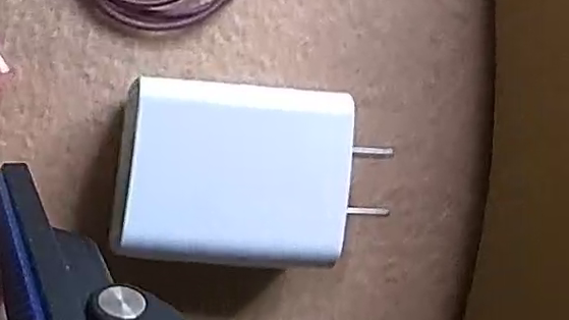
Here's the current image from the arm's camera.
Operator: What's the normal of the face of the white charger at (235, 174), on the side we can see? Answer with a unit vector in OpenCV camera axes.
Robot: x=0.36, y=-0.03, z=-0.93
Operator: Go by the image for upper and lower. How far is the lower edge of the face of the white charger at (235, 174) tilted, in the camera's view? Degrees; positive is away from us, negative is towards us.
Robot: 0
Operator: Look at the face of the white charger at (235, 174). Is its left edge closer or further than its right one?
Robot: closer
